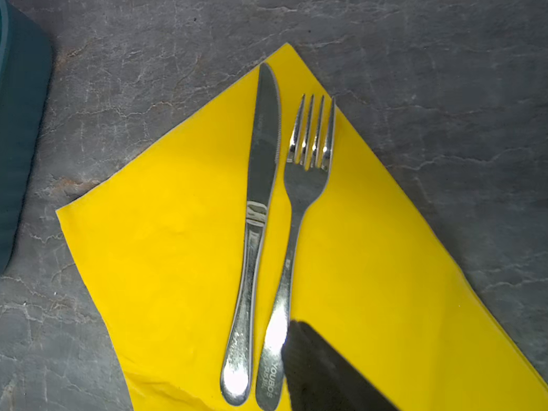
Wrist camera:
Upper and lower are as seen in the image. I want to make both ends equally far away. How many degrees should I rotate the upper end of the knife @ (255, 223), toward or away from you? Turn it 5° away from me
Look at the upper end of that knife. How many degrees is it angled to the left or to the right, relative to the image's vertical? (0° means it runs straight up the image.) 7° to the right
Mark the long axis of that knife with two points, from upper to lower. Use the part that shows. (273, 63) and (234, 405)
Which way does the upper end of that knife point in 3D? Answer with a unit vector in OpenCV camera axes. x=0.14, y=-0.99, z=-0.02
